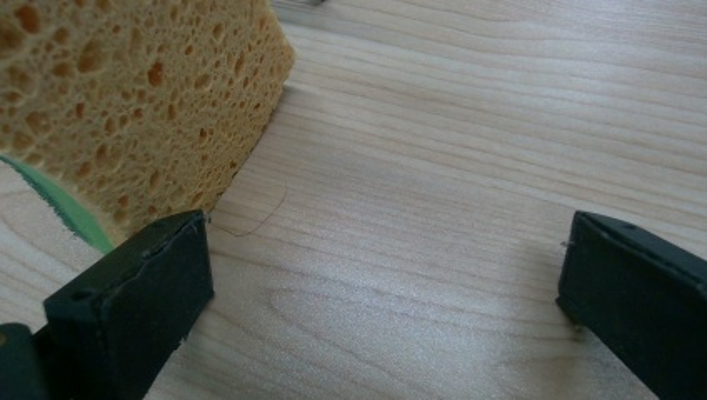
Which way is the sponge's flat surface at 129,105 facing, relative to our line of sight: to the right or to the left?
right

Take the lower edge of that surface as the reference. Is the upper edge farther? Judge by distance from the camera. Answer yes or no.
no

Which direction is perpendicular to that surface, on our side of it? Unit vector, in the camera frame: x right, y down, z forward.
[0.92, 0.32, -0.25]

